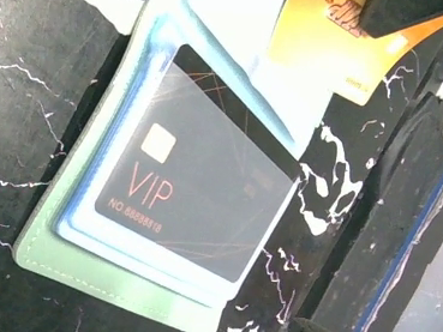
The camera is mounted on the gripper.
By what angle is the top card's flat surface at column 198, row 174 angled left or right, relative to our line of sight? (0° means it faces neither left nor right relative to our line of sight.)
right by 47 degrees
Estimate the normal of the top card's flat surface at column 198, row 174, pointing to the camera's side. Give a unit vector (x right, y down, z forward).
[0.74, 0.22, -0.64]
